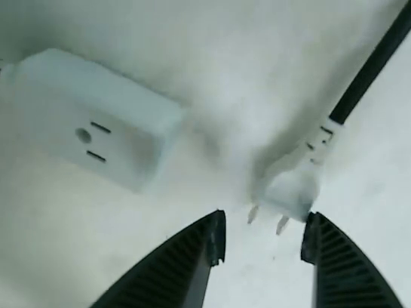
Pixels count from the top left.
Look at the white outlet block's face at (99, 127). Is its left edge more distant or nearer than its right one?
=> more distant
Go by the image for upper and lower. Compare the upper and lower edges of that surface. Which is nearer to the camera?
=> the upper edge
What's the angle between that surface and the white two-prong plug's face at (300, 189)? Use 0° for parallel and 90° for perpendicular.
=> 8°
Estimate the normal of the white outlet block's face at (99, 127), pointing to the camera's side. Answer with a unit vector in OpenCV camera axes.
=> x=-0.27, y=0.50, z=-0.83
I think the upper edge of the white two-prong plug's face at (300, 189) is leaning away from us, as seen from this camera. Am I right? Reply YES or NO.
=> NO
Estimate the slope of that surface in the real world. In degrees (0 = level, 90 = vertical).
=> 10°
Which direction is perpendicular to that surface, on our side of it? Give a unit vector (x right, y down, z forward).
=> x=-0.22, y=0.38, z=-0.90
